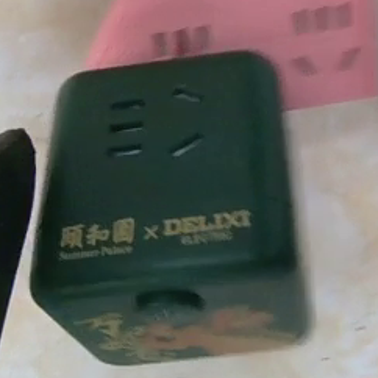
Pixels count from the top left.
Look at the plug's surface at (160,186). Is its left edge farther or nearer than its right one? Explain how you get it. Normal (right, down, forward): x=-0.16, y=-0.51, z=-0.84
Result: Farther
